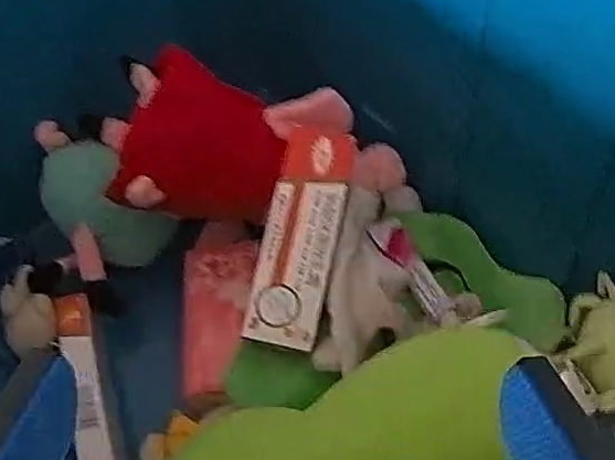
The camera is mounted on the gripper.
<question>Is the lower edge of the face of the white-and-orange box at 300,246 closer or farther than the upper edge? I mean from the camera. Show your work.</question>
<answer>Normal (right, down, forward): [0.01, -0.27, -0.96]
Result: Closer.</answer>
